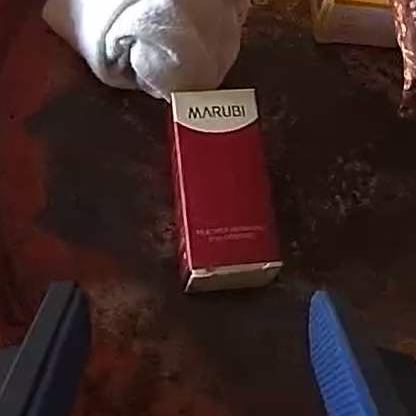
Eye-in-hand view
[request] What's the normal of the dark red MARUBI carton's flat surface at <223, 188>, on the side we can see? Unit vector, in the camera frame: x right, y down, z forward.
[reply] x=0.10, y=-0.33, z=-0.94
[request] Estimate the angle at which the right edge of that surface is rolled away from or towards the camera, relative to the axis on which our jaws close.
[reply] 4° away
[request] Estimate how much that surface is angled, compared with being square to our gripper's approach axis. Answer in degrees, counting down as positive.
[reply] -41
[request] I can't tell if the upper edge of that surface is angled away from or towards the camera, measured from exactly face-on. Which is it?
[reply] Away
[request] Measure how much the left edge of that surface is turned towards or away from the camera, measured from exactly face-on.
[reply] 8° towards
